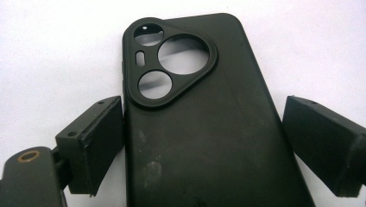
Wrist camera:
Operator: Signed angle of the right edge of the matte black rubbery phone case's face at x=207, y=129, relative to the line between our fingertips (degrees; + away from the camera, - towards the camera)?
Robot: 0
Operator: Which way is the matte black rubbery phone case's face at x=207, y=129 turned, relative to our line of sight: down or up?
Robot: Up.
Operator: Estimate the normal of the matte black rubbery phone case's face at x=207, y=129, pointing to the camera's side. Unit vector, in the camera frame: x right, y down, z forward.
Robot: x=0.00, y=-0.43, z=-0.90
